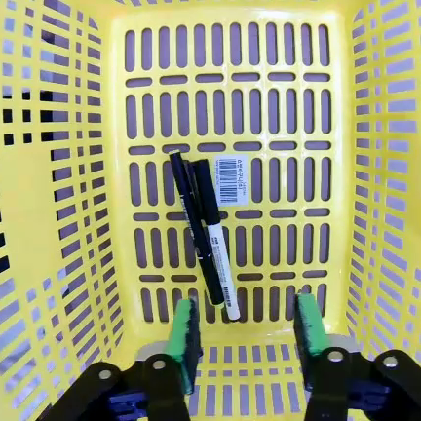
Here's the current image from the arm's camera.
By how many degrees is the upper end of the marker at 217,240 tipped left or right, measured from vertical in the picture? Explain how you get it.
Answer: Ends: upper 199,160; lower 235,320
Result: 13 degrees left
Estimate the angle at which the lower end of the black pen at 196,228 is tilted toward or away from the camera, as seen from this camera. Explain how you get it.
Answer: Ends: lower 219,304; upper 174,152
Axis, upper to lower (right, down, forward): x=0.27, y=0.94, z=0.22
Result: 16 degrees away from the camera
